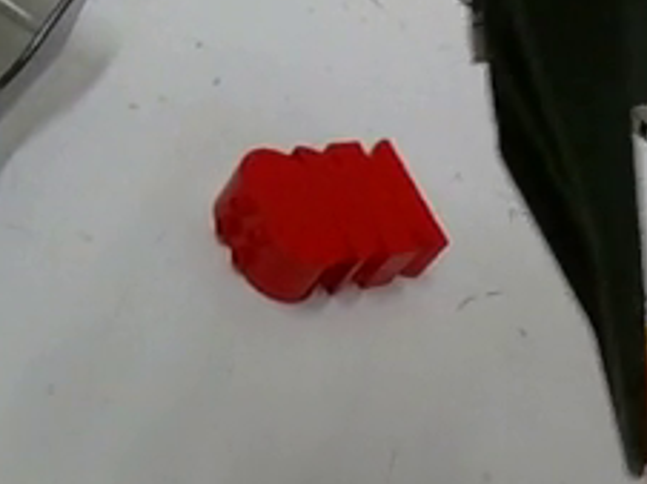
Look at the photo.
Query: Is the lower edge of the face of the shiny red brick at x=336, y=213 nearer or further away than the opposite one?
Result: nearer
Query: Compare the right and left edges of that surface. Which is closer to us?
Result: left
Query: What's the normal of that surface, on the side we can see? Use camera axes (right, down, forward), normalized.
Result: (0.45, -0.54, -0.71)
